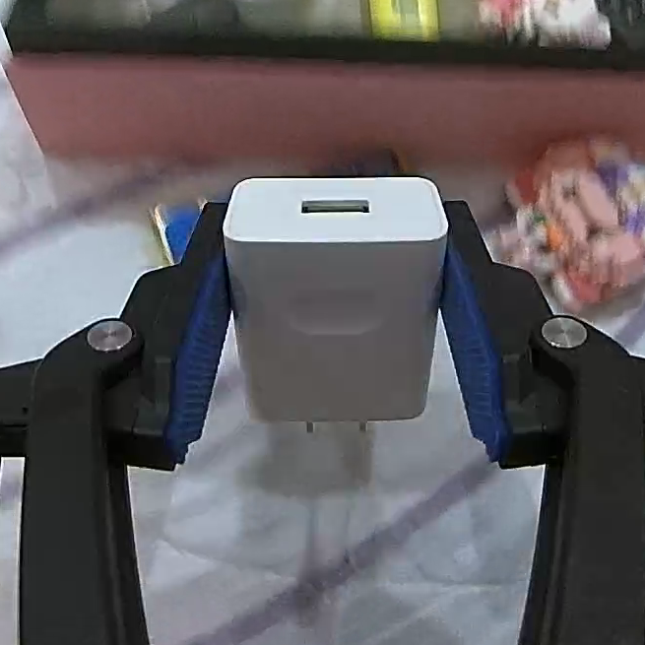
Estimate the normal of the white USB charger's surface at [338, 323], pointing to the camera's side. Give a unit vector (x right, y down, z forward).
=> (0.01, 0.63, -0.78)
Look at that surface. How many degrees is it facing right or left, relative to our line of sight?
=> right by 3 deg
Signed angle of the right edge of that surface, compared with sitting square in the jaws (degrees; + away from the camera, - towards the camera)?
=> 1
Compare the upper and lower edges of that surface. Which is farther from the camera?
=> lower
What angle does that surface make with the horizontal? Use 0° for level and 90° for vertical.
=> 56 deg
